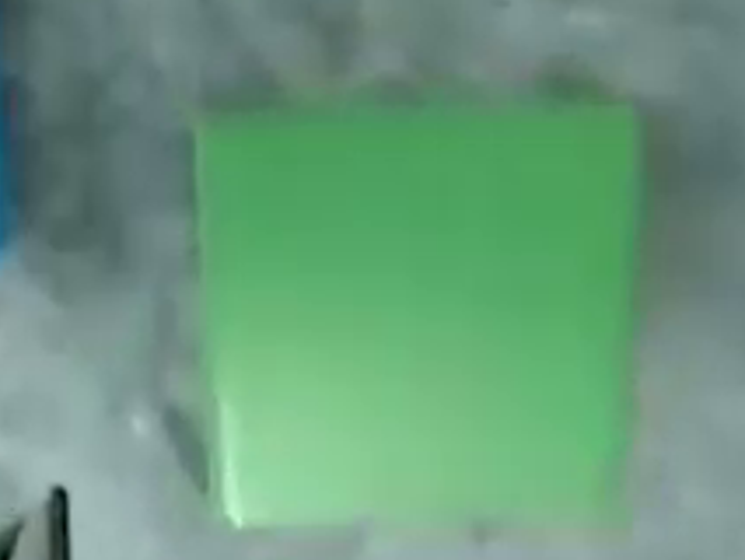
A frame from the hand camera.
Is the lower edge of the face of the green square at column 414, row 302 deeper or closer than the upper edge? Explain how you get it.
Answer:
Normal (right, down, forward): [0.03, 0.28, -0.96]
Result: Deeper.
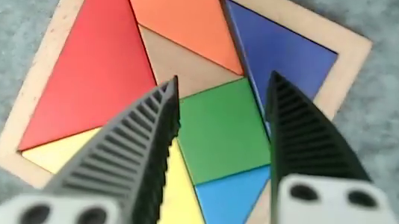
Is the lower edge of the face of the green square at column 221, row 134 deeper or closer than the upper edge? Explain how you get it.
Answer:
Normal (right, down, forward): [-0.17, 0.24, -0.96]
Result: Deeper.
